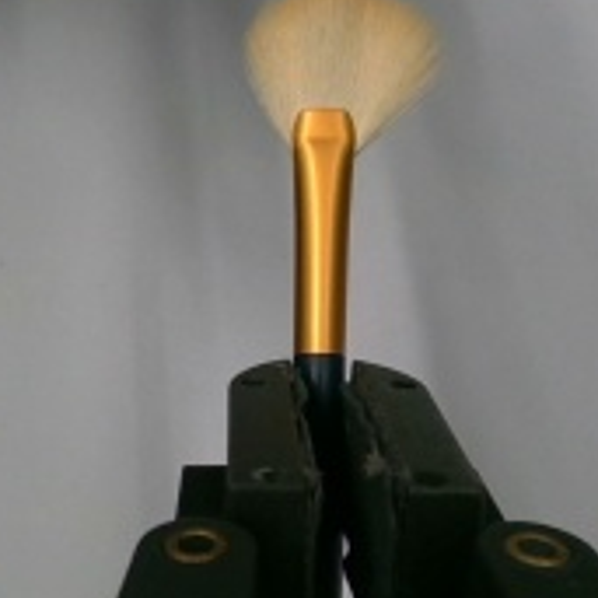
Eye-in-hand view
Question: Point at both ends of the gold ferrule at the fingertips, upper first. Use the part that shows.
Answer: (327,109) and (325,358)

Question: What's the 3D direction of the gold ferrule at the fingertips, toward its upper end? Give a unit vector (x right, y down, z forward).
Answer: (0.01, -1.00, 0.04)

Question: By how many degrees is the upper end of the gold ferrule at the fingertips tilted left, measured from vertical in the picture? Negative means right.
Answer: -1

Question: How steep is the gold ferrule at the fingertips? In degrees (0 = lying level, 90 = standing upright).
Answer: 27°.

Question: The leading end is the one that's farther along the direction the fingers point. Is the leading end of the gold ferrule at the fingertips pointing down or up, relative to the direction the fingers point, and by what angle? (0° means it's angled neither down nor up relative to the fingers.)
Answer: Up by 75°.

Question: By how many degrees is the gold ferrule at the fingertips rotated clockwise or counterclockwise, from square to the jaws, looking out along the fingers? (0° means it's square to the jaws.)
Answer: 0°.

